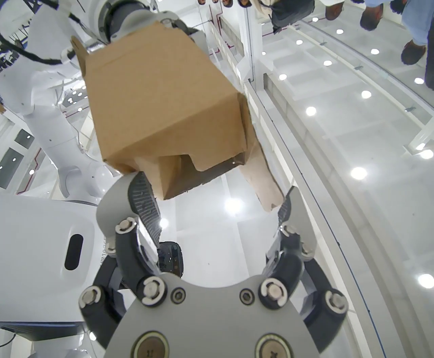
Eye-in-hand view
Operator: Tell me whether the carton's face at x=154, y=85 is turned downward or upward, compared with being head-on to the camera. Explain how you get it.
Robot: Normal (right, down, forward): x=-0.07, y=-0.33, z=-0.94
Result: up
